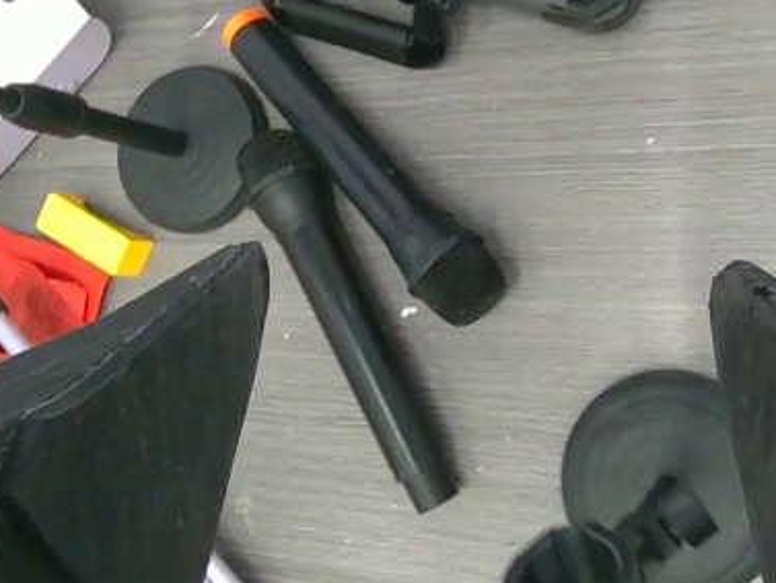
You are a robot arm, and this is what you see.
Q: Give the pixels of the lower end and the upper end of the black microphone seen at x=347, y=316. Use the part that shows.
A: x=438, y=504 and x=259, y=134
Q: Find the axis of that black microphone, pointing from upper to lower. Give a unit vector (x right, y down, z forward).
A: [0.45, 0.89, -0.13]
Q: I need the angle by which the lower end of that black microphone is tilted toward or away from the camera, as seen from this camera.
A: 8° toward
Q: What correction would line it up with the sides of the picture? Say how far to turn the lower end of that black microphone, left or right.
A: Turn it 26° left
